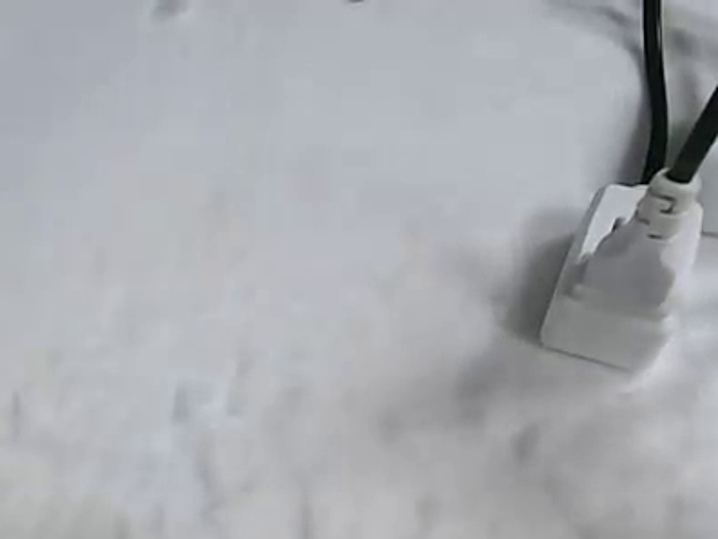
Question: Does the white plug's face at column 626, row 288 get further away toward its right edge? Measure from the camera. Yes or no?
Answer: No.

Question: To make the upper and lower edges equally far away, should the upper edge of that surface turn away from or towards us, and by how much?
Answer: Turn it 40 degrees away from us.

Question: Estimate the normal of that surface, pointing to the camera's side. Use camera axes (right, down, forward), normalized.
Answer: x=-0.30, y=0.62, z=-0.73

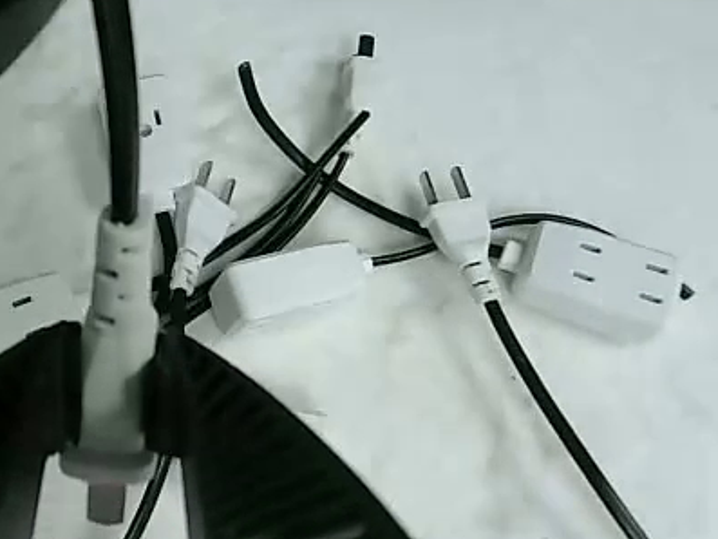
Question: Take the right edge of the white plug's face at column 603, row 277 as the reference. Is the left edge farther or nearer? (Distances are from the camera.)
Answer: Nearer.

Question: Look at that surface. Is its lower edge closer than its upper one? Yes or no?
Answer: Yes.

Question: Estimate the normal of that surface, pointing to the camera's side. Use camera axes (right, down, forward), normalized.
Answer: x=0.12, y=-0.40, z=-0.91

